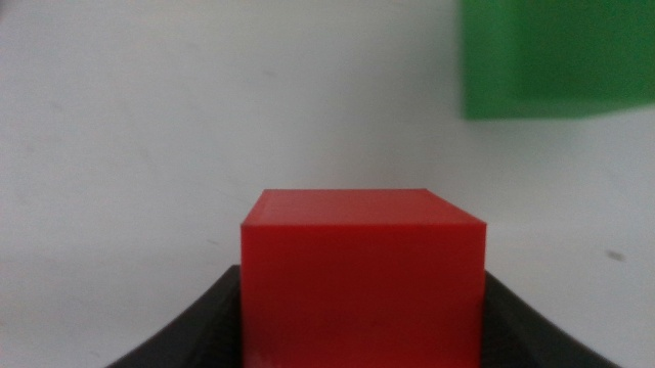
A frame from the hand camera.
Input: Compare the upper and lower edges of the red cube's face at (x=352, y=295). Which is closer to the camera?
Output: Upper
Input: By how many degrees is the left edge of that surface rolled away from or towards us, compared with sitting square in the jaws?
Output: 4° towards
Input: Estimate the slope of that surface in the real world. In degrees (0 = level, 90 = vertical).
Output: 4°
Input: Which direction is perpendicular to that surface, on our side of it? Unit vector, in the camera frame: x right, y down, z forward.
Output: (0.07, 0.12, -0.99)
